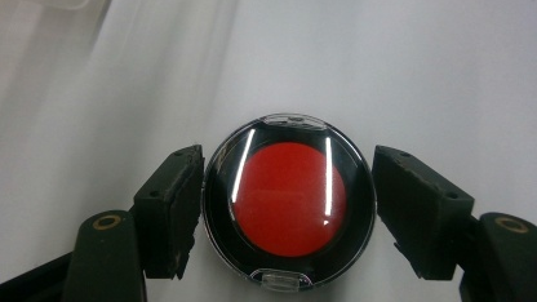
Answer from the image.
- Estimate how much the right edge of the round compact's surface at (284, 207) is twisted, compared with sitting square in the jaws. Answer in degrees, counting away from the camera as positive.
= -1
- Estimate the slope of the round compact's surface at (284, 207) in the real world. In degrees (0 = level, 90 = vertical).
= 3 deg
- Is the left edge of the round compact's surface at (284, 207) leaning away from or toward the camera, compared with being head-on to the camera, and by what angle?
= toward the camera by 3 deg
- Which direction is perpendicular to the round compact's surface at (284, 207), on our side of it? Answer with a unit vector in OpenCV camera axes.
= (0.00, -0.26, -0.97)
